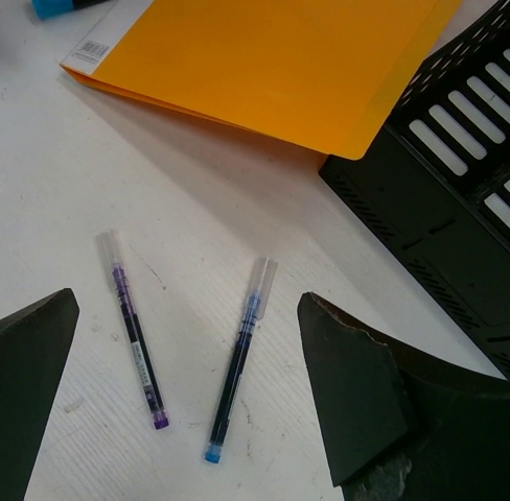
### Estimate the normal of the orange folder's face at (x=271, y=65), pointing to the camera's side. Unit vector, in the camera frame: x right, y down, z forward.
x=-0.14, y=-0.46, z=-0.88

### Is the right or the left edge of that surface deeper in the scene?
left

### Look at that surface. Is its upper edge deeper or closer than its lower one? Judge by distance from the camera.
deeper

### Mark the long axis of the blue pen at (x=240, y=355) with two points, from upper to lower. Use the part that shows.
(x=268, y=258) and (x=209, y=461)

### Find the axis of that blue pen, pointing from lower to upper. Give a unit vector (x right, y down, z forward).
x=0.26, y=-0.90, z=0.36

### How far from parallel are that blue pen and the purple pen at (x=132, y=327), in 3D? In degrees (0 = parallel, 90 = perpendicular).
37 degrees

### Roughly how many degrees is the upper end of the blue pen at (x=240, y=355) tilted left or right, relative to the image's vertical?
16 degrees right

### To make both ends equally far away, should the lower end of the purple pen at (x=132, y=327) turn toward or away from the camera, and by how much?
turn it 12 degrees away from the camera

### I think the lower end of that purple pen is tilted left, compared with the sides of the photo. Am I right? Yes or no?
no

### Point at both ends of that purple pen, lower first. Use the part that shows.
(x=162, y=427) and (x=104, y=231)

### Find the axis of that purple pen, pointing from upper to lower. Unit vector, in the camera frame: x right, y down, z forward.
x=0.37, y=0.89, z=-0.28

